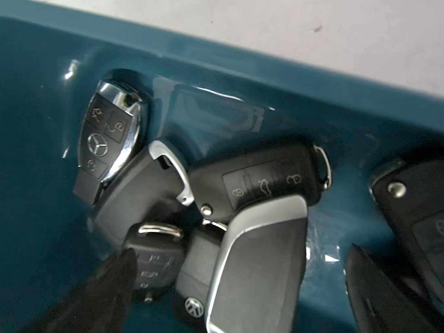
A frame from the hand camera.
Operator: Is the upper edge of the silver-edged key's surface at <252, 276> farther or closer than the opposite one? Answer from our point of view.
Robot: closer
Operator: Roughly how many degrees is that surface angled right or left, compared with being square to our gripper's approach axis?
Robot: 14 degrees left
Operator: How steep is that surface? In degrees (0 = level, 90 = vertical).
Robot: 8 degrees
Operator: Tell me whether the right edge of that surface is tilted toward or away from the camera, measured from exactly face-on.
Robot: toward the camera
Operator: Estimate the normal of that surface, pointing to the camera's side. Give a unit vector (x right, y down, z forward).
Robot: x=-0.31, y=0.17, z=-0.94
